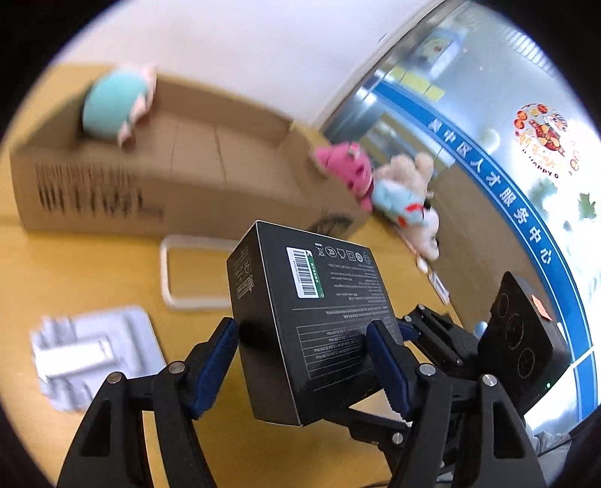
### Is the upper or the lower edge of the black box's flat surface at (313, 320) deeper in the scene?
upper

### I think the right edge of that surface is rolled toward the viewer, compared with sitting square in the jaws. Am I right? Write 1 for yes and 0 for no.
0

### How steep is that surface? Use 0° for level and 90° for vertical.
8 degrees

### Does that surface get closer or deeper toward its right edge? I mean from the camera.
deeper

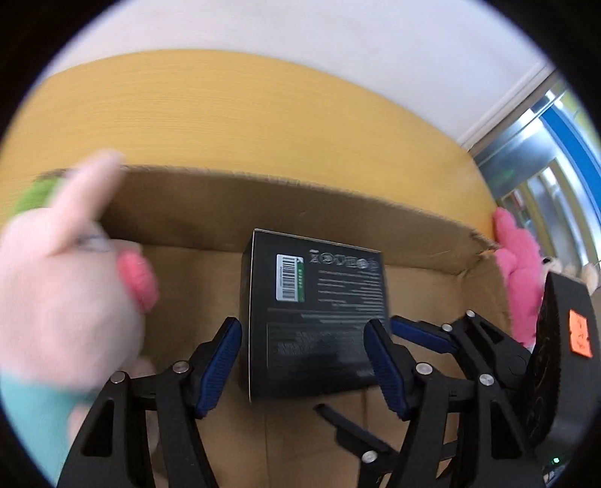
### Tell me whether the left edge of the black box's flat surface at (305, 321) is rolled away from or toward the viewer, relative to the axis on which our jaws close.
toward

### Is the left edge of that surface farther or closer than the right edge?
closer

